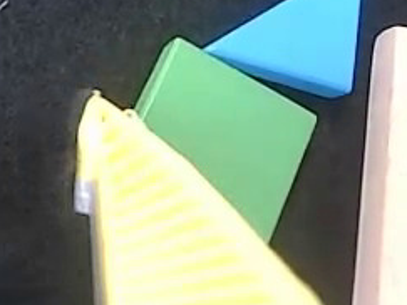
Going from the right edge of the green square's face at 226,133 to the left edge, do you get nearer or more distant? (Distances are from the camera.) Nearer.
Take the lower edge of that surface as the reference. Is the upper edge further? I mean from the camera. Yep.
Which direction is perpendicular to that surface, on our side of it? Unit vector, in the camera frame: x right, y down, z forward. (0.39, -0.12, -0.91)
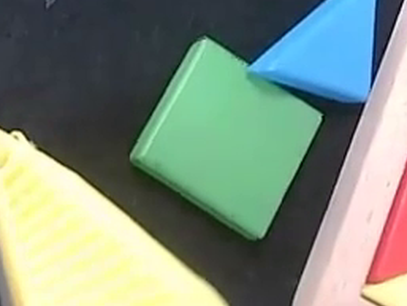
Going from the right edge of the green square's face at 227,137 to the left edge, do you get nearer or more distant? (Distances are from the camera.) Nearer.
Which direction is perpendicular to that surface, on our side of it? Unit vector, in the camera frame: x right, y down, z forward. (0.37, -0.03, -0.93)
